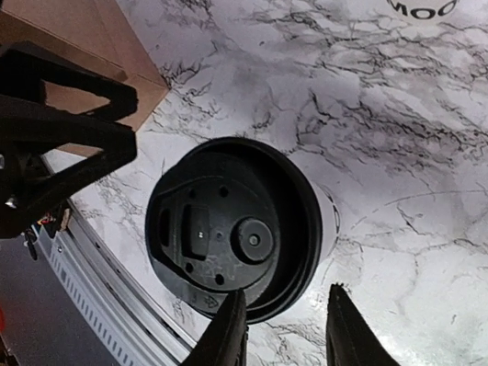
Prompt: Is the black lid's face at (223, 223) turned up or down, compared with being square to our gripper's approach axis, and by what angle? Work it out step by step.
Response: Normal (right, down, forward): x=-0.50, y=-0.06, z=-0.87
Fingers: x=0.10, y=-0.55, z=0.83
Result: Up by 37°.

